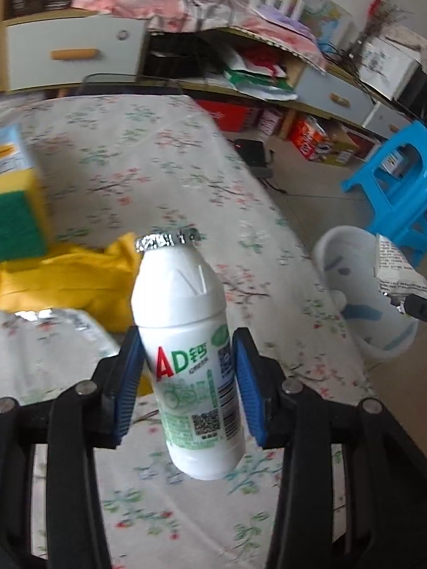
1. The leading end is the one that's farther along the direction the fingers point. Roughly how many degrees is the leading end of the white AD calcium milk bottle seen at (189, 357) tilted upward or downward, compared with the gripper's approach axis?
up by 67 degrees
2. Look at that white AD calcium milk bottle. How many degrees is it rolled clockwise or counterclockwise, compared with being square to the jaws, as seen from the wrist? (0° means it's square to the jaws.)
CCW by 11 degrees
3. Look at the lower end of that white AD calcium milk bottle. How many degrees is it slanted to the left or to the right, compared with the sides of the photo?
right by 10 degrees
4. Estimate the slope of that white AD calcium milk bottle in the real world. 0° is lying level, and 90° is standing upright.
21 degrees
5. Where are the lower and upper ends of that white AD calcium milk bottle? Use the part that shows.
(212, 480) and (168, 231)
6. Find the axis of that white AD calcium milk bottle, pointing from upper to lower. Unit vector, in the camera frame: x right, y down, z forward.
(0.17, 0.98, -0.05)
